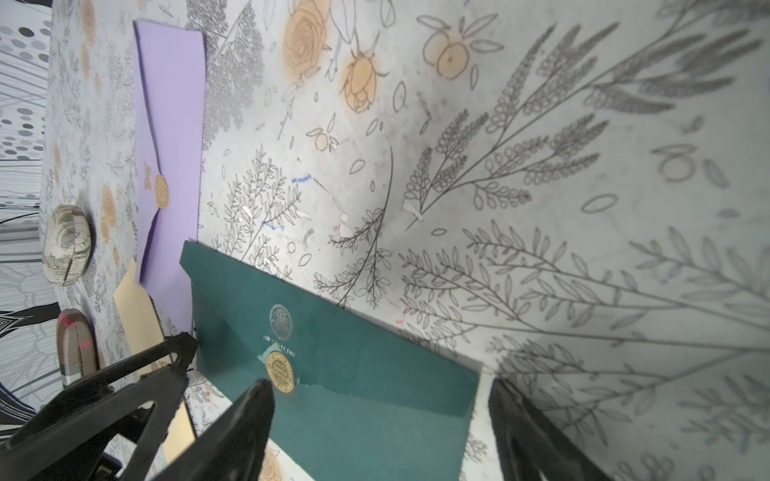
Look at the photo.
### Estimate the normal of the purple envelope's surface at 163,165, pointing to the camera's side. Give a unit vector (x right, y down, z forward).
(-0.51, 0.14, -0.85)

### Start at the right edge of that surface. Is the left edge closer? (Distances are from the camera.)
Nope.

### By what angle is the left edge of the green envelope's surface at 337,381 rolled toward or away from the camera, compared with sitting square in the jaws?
Away from the camera by 32°.

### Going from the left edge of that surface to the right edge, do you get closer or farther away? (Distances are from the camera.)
Closer.

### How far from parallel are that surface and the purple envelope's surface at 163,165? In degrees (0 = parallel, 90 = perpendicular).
0°.

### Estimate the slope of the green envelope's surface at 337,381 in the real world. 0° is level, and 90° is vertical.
0°.

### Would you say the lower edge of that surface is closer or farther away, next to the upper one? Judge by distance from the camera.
Farther away.

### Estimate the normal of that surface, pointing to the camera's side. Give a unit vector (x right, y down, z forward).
(-0.52, 0.14, -0.84)

